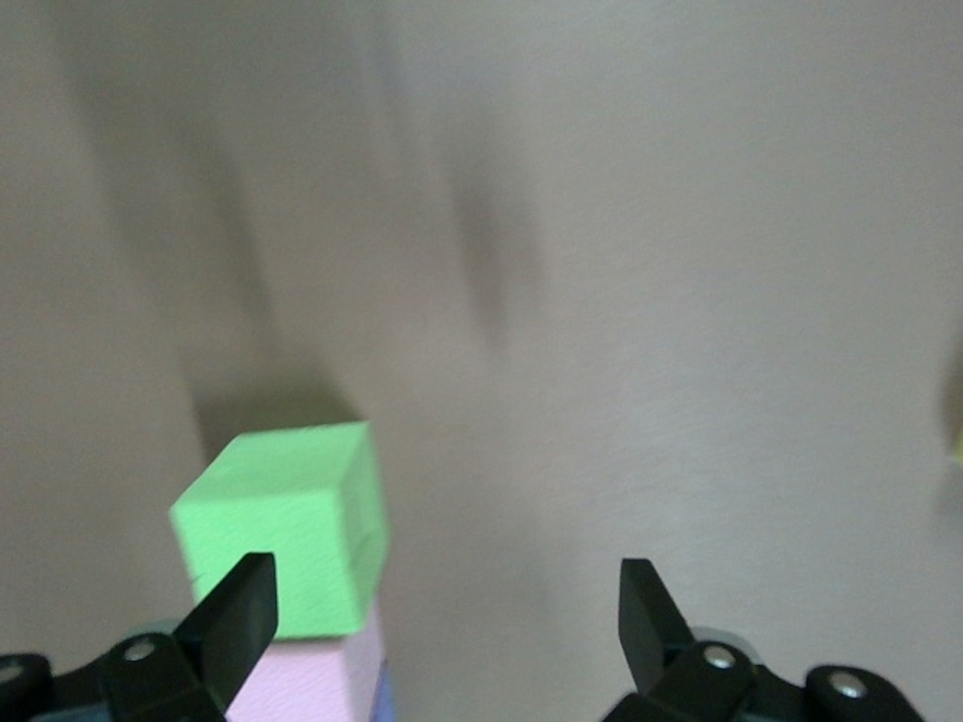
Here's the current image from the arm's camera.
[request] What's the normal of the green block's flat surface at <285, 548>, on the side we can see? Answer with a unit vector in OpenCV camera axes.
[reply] (-0.01, 0.27, -0.96)
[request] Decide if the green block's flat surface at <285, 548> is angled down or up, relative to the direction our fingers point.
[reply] down
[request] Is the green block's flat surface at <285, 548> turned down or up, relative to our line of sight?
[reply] down
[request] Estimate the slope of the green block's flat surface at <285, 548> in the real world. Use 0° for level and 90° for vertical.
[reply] 2°
